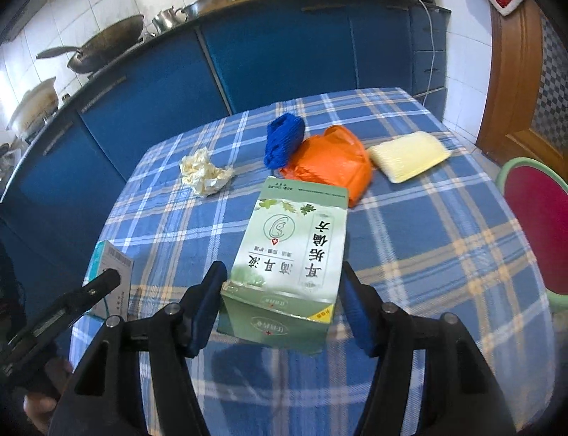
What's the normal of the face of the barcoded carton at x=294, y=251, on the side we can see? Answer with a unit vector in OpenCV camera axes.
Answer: x=-0.10, y=-0.54, z=-0.83
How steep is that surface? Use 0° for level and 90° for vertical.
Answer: 9°
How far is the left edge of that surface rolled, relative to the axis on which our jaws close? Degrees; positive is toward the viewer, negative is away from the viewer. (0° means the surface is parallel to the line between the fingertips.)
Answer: -7
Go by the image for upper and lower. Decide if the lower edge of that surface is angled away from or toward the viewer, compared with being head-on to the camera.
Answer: toward the viewer
